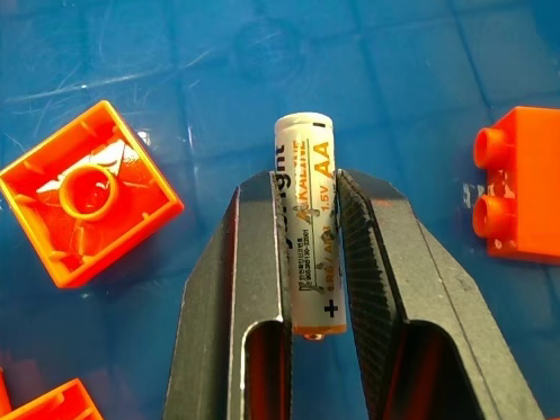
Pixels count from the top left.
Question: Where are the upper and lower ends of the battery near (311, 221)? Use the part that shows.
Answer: (299, 113) and (324, 338)

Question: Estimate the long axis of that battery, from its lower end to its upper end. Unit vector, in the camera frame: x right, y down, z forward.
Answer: (-0.09, -0.99, 0.08)

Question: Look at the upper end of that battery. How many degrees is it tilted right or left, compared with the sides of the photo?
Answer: 6 degrees left.

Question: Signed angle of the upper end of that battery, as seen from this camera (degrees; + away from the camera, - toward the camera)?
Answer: 3

